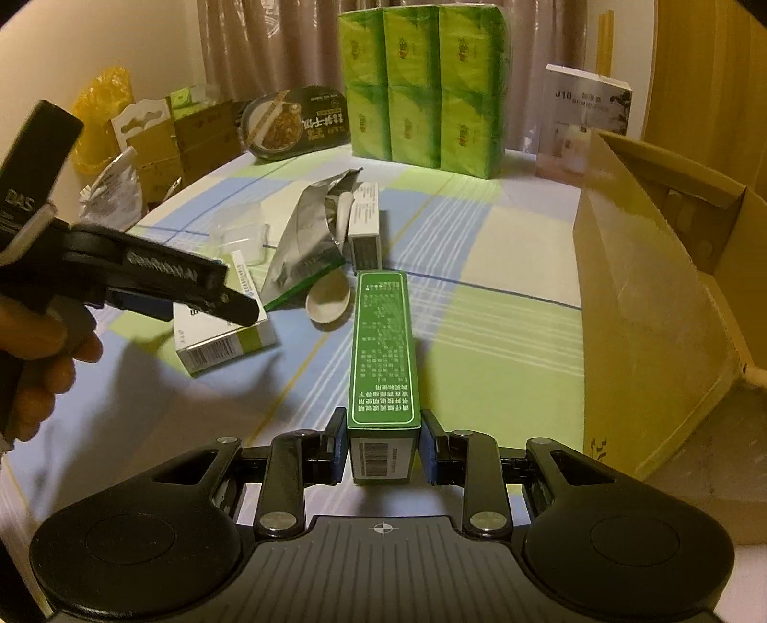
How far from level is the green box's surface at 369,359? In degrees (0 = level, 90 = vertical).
5 degrees

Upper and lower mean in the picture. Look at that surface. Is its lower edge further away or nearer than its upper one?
Nearer

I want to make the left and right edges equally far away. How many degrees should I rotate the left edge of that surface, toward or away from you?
Turn it toward me by 6 degrees

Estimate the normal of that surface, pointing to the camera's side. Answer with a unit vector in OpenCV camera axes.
x=-0.05, y=-0.70, z=-0.71

